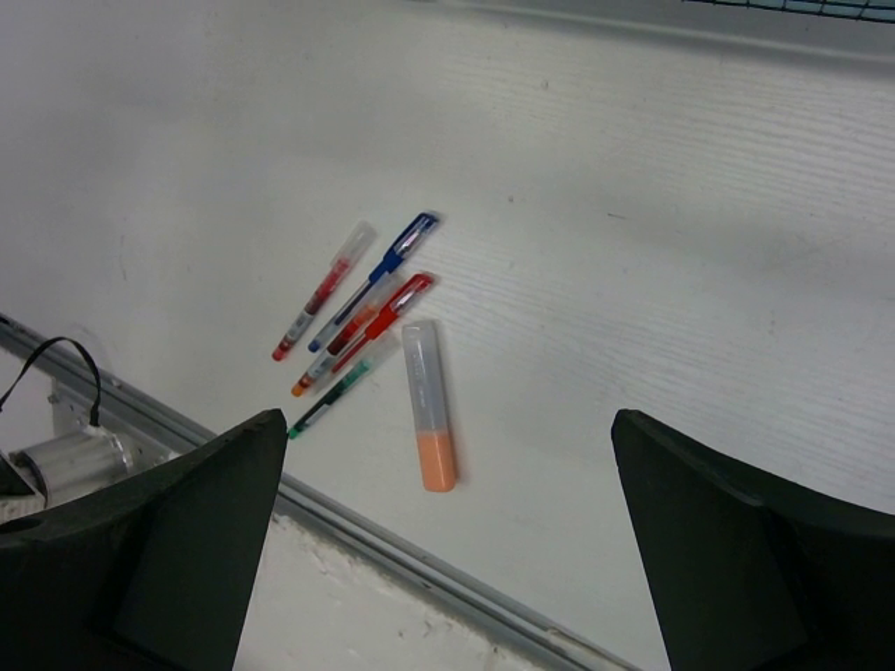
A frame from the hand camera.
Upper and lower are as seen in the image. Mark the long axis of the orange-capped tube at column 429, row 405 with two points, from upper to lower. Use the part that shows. column 418, row 321 and column 441, row 492
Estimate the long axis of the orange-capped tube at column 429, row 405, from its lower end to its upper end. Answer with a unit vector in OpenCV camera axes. (-0.14, -0.99, 0.00)
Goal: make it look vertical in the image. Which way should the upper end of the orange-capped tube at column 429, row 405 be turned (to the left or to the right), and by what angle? turn it right by 8°
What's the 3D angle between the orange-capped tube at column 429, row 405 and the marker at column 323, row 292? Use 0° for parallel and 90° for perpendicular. 55°
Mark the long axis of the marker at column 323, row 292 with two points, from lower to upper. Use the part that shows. column 275, row 360 and column 370, row 225
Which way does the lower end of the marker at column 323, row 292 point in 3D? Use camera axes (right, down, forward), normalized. (-0.59, 0.65, 0.47)
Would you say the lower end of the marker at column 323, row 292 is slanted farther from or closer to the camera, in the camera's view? farther
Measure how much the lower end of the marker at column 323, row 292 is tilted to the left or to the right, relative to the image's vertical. left by 35°
